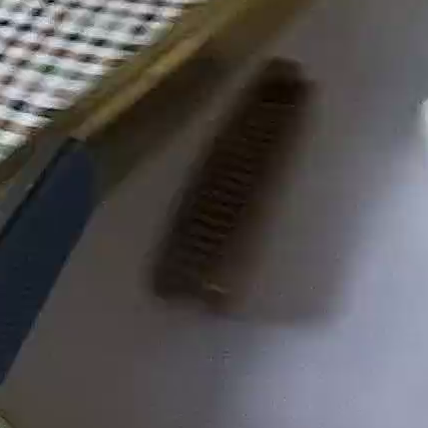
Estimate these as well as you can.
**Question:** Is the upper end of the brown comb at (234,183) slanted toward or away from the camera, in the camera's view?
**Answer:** Away from the camera.

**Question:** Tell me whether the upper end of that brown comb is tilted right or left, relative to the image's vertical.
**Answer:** Right.

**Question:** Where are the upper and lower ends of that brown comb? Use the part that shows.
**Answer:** (290,60) and (179,305)

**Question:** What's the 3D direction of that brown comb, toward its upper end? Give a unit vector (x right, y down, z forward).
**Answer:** x=0.37, y=-0.80, z=0.48

